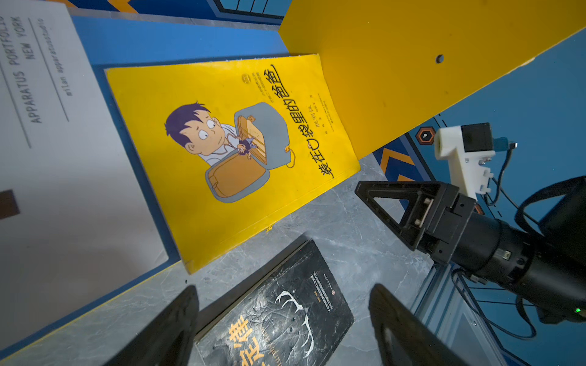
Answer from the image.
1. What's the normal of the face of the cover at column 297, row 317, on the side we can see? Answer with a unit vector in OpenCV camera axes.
(0.53, -0.31, -0.79)
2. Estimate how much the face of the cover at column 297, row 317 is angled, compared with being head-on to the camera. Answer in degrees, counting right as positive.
34
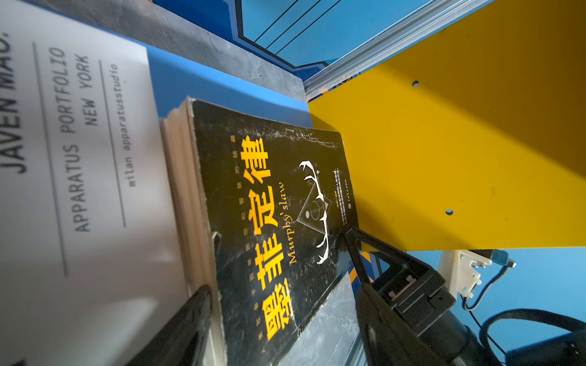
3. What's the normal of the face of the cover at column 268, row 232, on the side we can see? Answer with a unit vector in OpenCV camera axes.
(0.84, -0.12, -0.54)
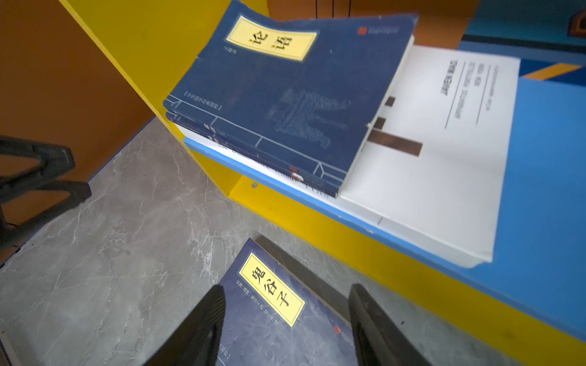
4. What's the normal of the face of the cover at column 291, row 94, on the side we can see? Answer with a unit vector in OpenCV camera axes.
(-0.23, -0.35, -0.91)
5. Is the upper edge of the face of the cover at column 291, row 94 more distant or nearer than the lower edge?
More distant
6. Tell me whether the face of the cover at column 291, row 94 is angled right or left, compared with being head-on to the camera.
Left
